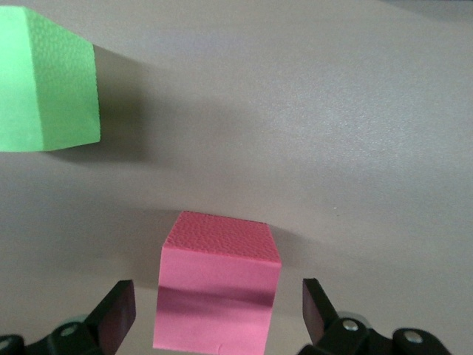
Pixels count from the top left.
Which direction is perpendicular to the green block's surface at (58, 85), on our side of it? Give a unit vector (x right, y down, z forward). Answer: x=1.00, y=0.02, z=0.04
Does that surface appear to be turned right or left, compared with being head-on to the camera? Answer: Right.
